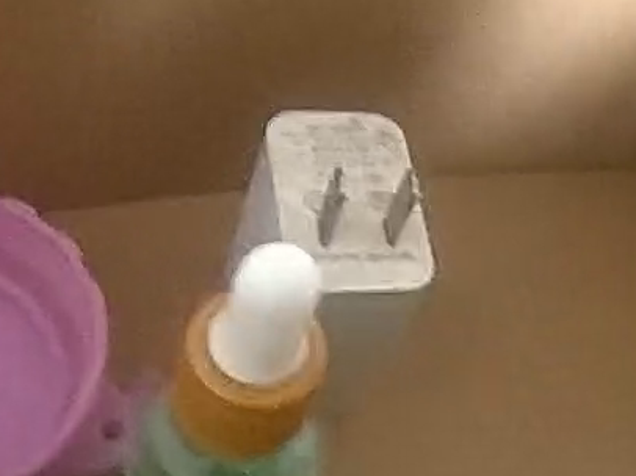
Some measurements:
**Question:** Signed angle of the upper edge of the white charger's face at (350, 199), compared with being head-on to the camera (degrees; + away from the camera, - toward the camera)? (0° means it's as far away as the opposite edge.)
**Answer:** 39

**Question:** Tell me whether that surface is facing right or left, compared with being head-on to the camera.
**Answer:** Right

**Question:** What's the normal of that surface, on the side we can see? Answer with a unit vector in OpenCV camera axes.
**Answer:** (0.22, -0.58, -0.78)

